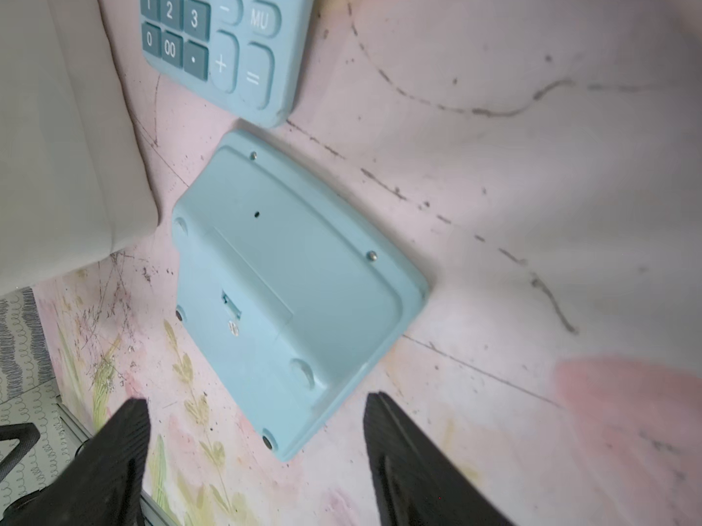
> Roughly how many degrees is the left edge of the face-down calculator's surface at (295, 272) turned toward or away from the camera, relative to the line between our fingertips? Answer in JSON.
{"direction": "away", "degrees": 26}
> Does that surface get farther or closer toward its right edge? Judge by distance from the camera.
Closer
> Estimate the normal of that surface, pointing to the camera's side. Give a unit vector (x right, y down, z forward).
x=-0.17, y=-0.14, z=-0.98
